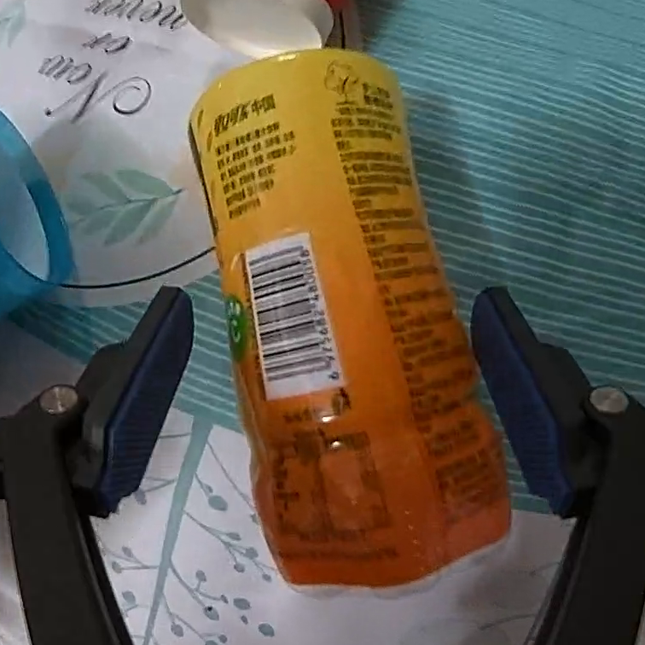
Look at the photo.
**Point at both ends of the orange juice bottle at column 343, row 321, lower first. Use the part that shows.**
column 399, row 585 and column 290, row 52

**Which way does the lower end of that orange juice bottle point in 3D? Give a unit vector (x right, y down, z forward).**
x=0.19, y=0.98, z=-0.12

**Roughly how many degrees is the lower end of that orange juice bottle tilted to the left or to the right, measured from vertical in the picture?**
12° to the right.

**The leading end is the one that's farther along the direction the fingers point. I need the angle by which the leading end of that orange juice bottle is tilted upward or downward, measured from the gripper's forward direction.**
50° upward.

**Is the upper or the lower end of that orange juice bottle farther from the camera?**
The upper end.

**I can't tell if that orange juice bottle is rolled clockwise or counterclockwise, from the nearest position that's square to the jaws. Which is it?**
Counterclockwise.

